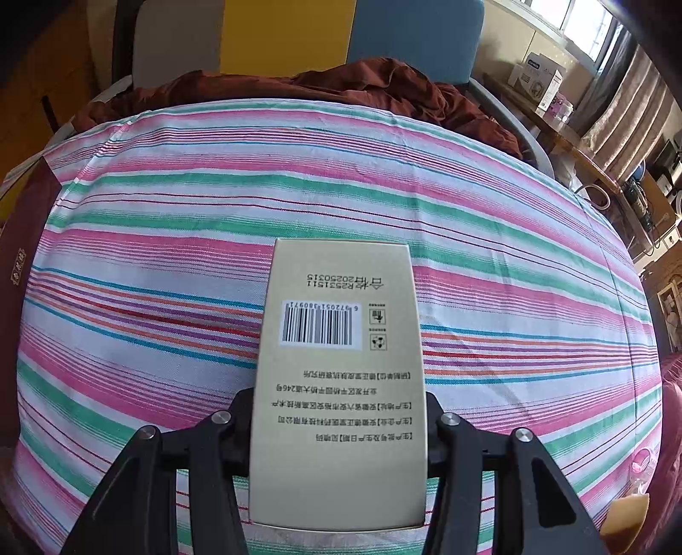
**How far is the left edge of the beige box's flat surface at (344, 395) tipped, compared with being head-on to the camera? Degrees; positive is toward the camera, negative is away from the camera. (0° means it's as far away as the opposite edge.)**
4

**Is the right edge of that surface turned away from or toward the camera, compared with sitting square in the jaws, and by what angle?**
Away from the camera by 1°

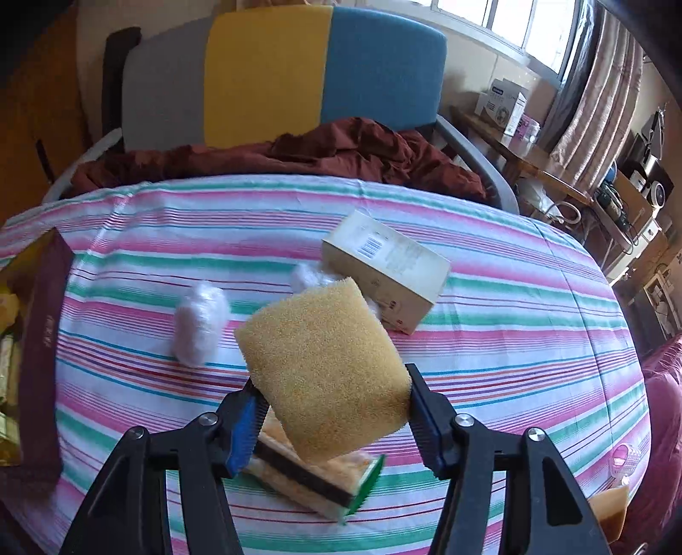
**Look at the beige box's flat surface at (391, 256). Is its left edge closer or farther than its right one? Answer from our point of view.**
Closer

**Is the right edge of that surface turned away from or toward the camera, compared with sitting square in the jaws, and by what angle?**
Away from the camera by 6°

